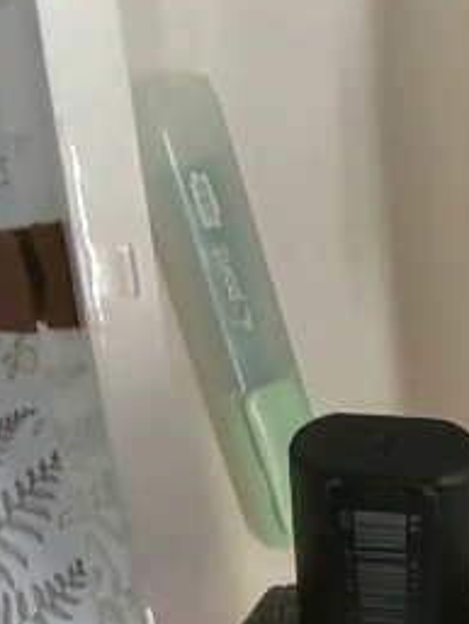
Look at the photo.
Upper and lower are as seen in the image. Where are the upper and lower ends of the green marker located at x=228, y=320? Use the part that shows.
x=169, y=71 and x=283, y=548
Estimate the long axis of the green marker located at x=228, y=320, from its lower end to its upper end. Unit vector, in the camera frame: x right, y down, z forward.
(-0.22, -0.97, -0.06)
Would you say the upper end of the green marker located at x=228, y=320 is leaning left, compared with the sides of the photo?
yep
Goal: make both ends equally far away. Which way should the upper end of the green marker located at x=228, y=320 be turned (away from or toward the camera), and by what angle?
turn it away from the camera by 4°
